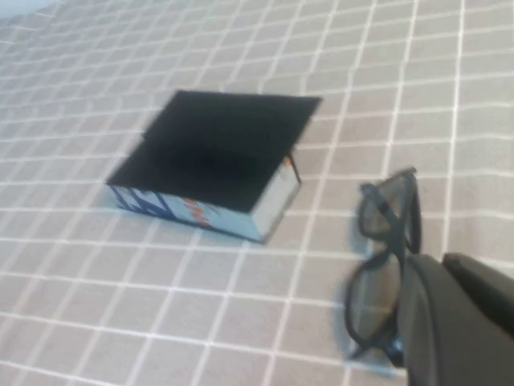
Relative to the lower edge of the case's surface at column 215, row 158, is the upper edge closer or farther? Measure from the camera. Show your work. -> Normal (right, down, forward): (-0.33, -0.65, -0.68)
Result: farther
